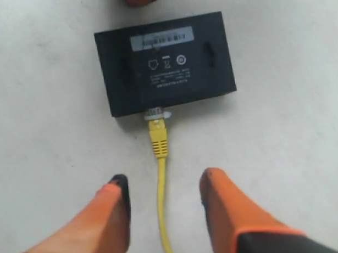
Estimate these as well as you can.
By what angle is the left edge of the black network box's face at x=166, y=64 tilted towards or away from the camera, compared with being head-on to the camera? Towards the camera by 4°.
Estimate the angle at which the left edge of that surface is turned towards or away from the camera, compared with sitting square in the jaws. Towards the camera by 2°.
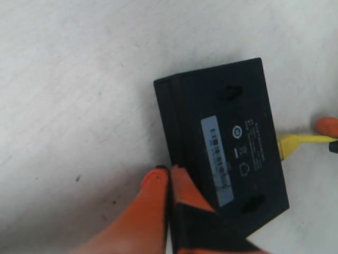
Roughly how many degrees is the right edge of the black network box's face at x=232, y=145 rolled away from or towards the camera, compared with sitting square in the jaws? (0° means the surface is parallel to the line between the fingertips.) Away from the camera by 31°.
